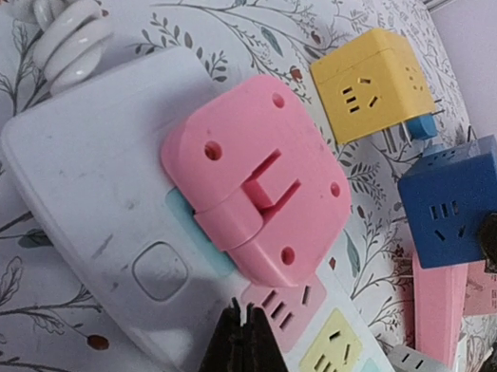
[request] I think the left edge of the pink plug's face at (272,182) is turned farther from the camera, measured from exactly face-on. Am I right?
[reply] No
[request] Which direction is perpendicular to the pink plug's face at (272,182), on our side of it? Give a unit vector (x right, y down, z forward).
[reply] [0.59, -0.19, -0.79]
